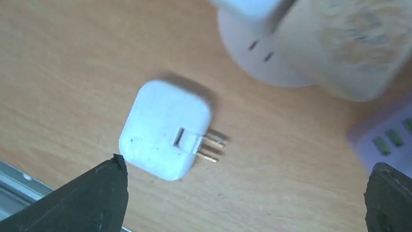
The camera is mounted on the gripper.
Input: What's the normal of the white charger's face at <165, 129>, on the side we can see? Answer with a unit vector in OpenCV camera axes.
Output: [-0.20, 0.10, -0.97]
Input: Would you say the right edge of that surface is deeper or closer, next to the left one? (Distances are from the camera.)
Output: closer
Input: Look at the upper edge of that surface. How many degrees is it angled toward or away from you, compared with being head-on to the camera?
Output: 9 degrees toward
